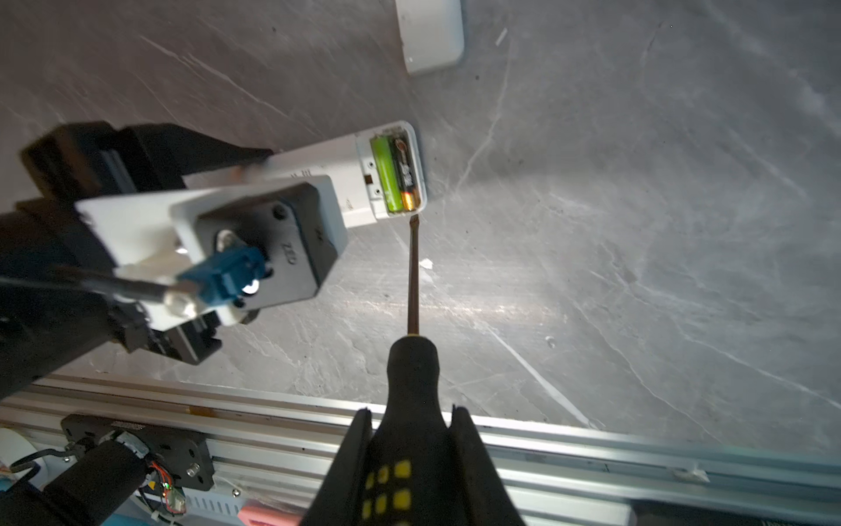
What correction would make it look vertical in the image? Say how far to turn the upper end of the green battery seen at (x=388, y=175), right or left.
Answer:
Turn it right by 13°
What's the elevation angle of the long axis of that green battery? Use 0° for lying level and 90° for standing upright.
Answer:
6°
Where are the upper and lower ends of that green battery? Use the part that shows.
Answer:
(x=378, y=136) and (x=396, y=212)
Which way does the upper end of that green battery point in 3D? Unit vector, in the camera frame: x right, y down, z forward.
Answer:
x=-0.21, y=-0.90, z=-0.37
